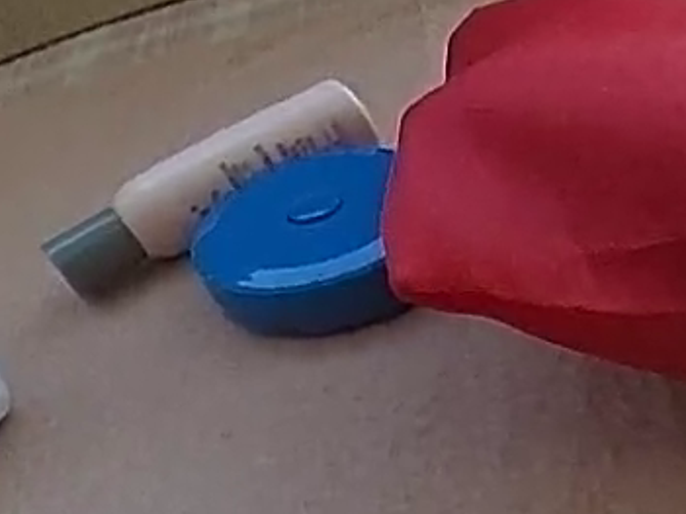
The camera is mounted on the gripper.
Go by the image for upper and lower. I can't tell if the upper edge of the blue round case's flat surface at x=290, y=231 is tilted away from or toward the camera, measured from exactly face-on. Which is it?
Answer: Away.
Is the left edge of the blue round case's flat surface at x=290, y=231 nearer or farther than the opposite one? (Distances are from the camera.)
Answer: Farther.
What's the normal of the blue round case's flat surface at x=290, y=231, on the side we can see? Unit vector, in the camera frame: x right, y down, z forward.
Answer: (-0.33, -0.76, -0.56)
